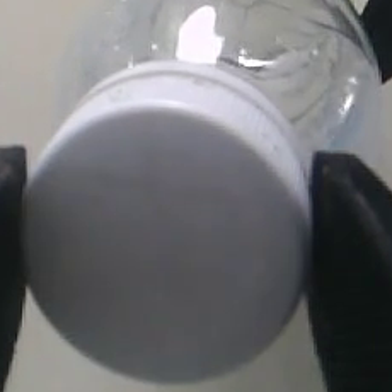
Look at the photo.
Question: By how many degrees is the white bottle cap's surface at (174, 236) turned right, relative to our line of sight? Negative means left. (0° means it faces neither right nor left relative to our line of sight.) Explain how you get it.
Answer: Normal (right, down, forward): x=-0.10, y=0.38, z=-0.92
Result: -8

